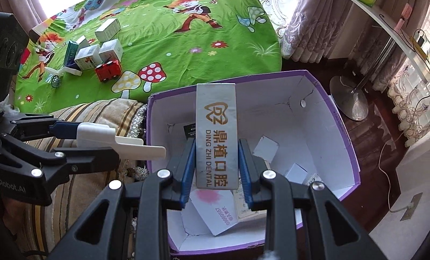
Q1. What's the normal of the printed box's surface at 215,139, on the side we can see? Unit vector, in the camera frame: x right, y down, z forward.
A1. x=0.00, y=-0.13, z=-0.99

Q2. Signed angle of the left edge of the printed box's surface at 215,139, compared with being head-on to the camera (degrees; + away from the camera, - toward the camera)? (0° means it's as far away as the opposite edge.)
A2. 0

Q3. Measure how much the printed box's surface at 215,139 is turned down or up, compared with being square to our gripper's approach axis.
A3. up by 33 deg

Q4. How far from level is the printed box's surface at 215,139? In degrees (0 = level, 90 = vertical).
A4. 16 deg

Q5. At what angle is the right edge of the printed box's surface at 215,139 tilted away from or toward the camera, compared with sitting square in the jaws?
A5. away by 1 deg

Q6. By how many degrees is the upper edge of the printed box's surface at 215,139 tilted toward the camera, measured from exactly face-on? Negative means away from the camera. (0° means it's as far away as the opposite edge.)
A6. -4

